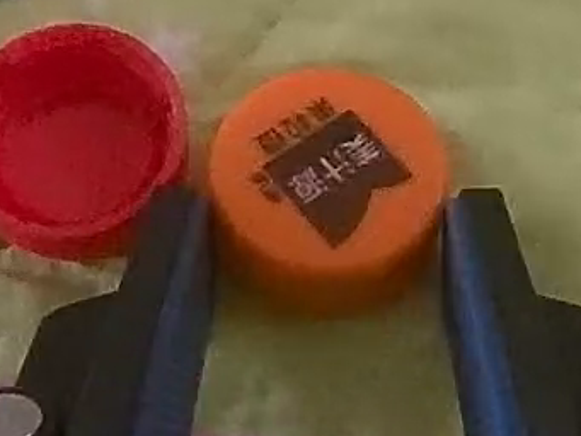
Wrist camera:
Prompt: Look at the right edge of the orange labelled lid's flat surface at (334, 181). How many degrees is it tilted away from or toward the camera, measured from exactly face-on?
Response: away by 3°

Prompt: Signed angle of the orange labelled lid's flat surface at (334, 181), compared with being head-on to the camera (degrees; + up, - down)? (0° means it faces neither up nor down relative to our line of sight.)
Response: 28

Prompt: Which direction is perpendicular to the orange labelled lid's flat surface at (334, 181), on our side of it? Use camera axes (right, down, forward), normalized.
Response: x=0.01, y=-0.43, z=-0.90

